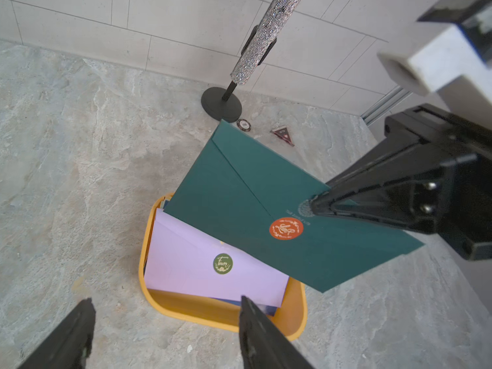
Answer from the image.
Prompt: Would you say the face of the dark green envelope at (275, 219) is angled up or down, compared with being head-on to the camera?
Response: down

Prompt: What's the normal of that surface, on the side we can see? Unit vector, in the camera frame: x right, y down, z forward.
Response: [0.06, 0.59, -0.80]

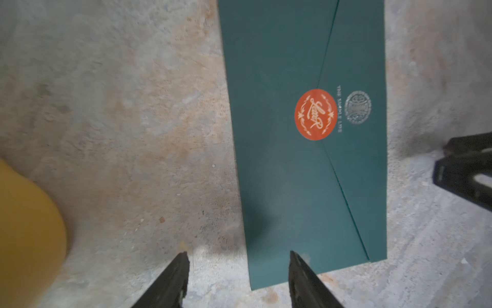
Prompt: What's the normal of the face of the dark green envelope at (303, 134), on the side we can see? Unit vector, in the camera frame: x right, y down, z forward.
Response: [0.16, 0.09, -0.98]

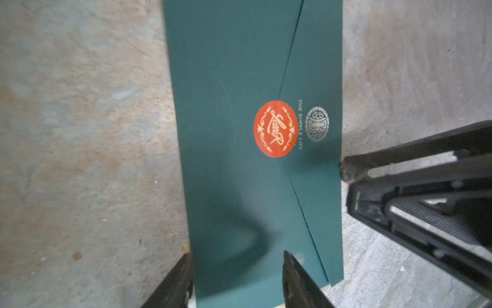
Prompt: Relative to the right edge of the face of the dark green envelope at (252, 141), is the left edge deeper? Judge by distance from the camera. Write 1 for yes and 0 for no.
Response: 0

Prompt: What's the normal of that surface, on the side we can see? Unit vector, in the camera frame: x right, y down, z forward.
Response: [0.34, 0.07, -0.94]

